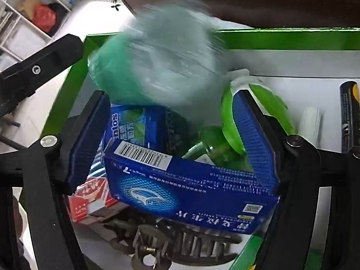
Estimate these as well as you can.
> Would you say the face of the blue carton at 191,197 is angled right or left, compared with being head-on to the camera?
left
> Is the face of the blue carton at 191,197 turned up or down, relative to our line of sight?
down
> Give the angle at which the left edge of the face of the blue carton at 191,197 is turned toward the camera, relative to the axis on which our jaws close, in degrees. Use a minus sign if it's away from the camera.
-19
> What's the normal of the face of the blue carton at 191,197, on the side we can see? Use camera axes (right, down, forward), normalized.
x=-0.30, y=0.57, z=-0.76
